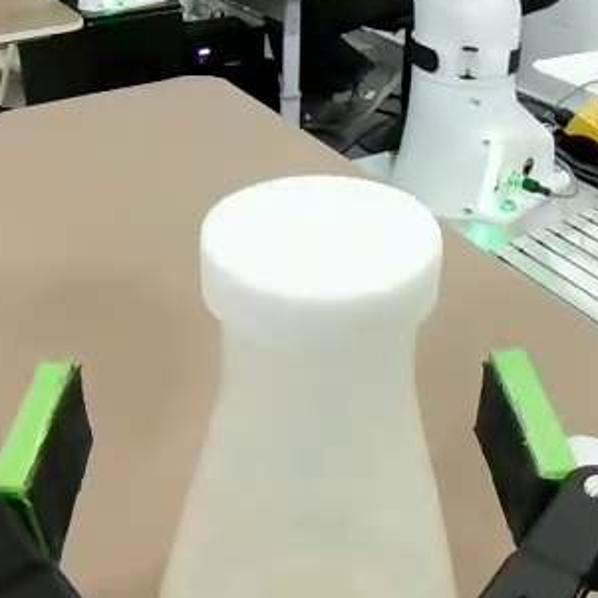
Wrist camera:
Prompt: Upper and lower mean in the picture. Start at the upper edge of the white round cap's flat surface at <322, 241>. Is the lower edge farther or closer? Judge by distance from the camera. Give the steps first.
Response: Normal (right, down, forward): [0.00, -0.80, -0.60]
Result: Closer.

